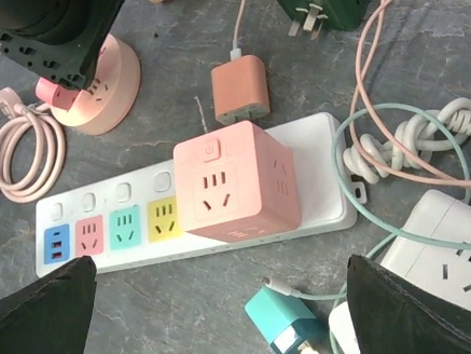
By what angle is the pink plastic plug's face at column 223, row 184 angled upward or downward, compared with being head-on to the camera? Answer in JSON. {"direction": "up", "degrees": 13}
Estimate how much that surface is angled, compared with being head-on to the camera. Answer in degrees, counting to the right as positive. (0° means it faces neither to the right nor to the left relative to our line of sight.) -32
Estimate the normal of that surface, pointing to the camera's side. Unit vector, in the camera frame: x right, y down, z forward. (-0.49, -0.21, -0.85)
